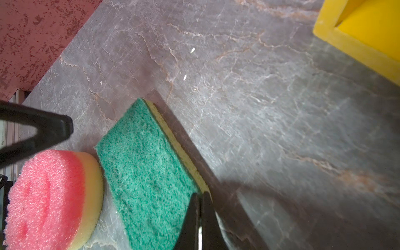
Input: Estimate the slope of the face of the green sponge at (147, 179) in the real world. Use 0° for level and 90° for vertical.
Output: 2°
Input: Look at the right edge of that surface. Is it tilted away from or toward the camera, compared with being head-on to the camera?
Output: toward
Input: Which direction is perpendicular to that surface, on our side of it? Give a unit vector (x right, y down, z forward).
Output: [-0.37, -0.17, -0.91]
